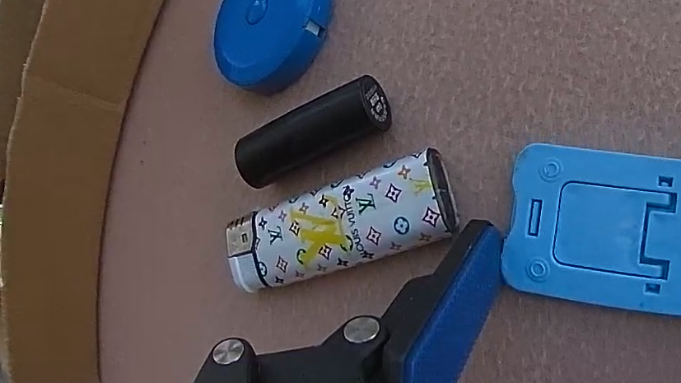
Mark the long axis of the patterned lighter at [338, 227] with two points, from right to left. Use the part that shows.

[452, 188] and [228, 264]

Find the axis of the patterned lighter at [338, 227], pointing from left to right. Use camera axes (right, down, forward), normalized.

x=0.79, y=-0.29, z=-0.54

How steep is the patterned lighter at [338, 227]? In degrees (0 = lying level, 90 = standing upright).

0 degrees

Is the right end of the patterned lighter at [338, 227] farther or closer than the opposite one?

closer

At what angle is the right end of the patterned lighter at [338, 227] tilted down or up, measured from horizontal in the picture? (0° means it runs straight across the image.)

up by 19 degrees

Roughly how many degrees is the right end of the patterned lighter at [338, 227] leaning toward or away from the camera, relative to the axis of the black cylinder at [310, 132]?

0 degrees

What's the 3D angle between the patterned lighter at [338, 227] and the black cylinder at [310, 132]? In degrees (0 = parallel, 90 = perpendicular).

3 degrees

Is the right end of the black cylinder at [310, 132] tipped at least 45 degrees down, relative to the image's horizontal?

no

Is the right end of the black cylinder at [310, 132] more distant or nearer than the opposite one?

nearer

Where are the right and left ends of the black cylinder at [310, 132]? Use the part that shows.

[385, 93] and [238, 172]

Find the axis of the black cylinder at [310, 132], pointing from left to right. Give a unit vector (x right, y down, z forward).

x=0.77, y=-0.34, z=-0.54

